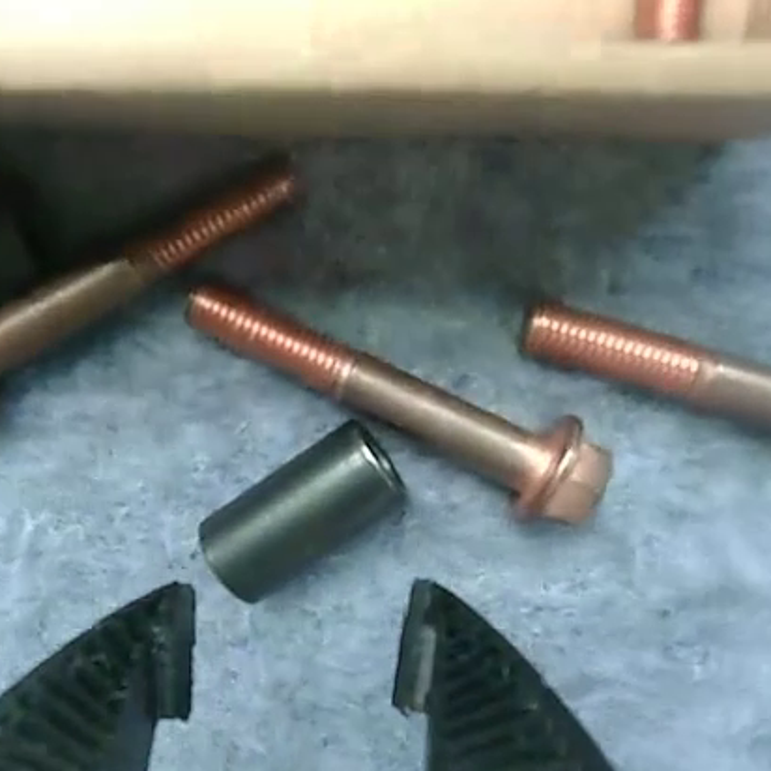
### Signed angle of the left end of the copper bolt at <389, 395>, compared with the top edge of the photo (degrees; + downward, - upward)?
-25

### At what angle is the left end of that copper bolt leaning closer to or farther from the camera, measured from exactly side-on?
3 deg closer.

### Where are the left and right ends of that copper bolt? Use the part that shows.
<189, 301> and <601, 495>

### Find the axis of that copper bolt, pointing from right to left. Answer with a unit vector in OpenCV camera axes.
[-0.90, -0.43, -0.04]

